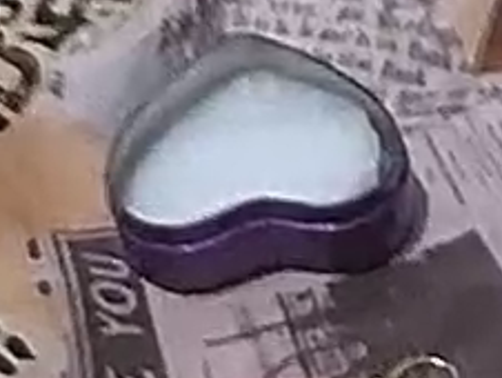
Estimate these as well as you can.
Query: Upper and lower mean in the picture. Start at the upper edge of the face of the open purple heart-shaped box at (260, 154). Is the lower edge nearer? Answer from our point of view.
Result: Yes.
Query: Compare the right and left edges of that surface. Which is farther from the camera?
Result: The left edge.
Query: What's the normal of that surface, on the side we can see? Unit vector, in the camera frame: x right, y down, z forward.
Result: x=-0.21, y=-0.69, z=-0.69
